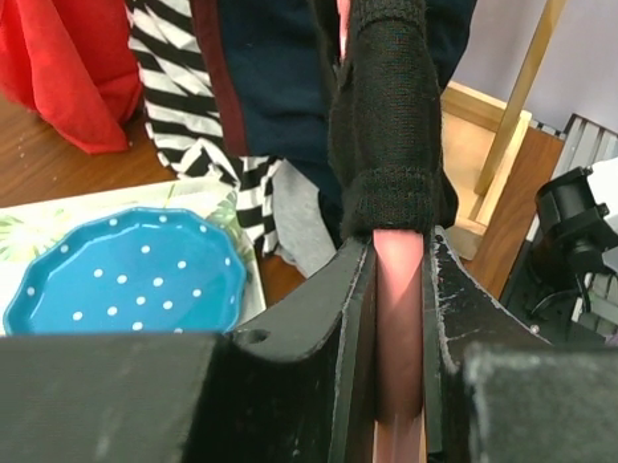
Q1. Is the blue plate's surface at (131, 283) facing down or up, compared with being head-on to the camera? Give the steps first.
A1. Normal (right, down, forward): x=0.01, y=-0.55, z=-0.84
Result: Up.

